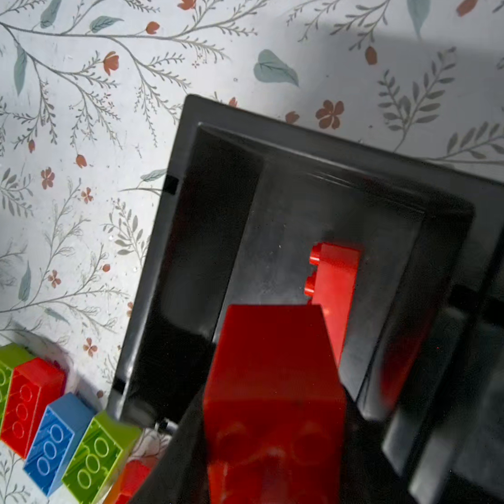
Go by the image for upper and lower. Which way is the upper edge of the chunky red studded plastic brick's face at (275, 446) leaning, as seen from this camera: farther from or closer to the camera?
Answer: Closer.
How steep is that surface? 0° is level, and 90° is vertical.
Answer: 19°.
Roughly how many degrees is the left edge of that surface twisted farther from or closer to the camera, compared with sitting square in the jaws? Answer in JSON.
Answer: {"direction": "closer", "degrees": 1}
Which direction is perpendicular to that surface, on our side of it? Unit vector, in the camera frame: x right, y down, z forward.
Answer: [-0.07, 0.24, -0.97]
